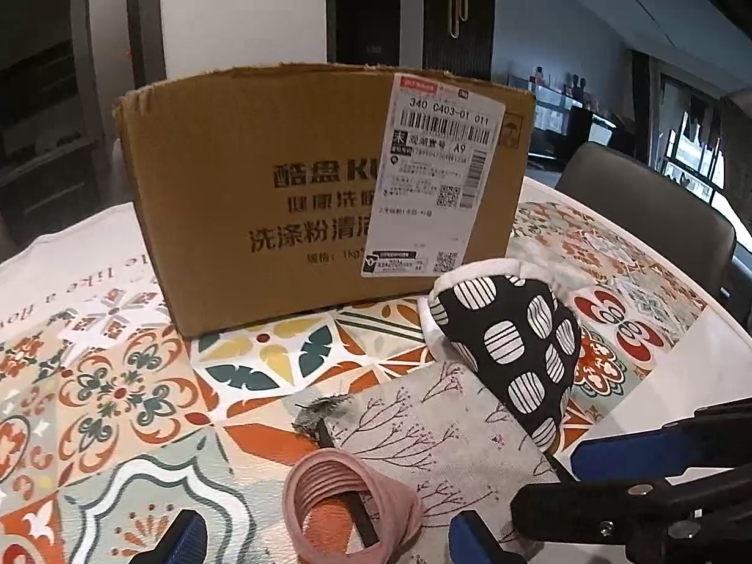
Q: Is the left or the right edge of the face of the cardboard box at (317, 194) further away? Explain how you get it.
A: Normal (right, down, forward): (0.39, 0.50, -0.77)
Result: the right edge
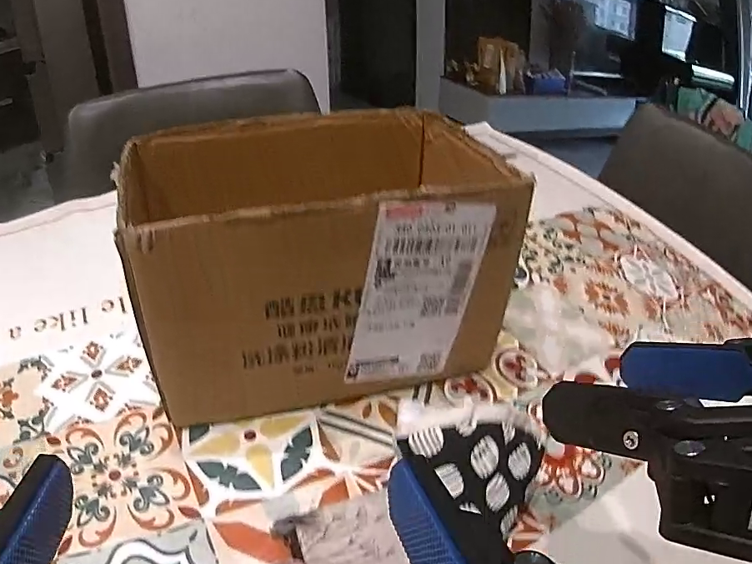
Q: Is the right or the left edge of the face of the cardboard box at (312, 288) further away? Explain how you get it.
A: Normal (right, down, forward): (0.35, 0.57, -0.75)
Result: the right edge
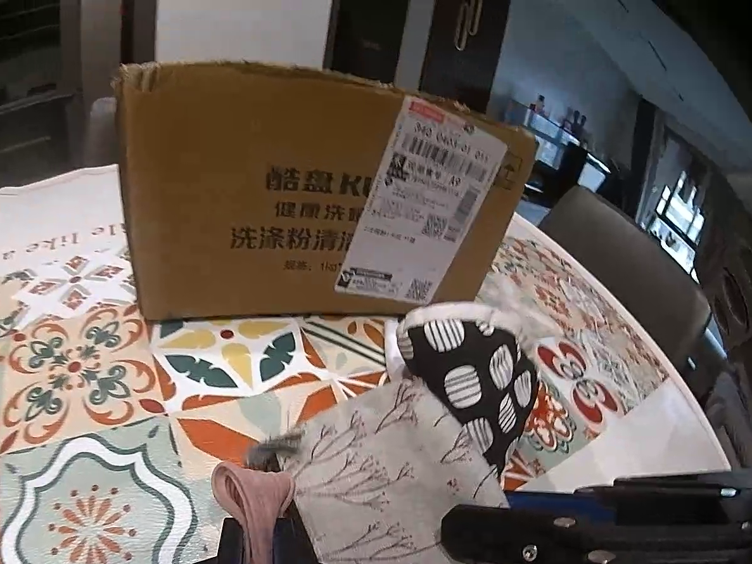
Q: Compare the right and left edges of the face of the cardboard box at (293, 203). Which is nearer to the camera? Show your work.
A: Normal (right, down, forward): (0.37, 0.56, -0.74)
Result: the left edge
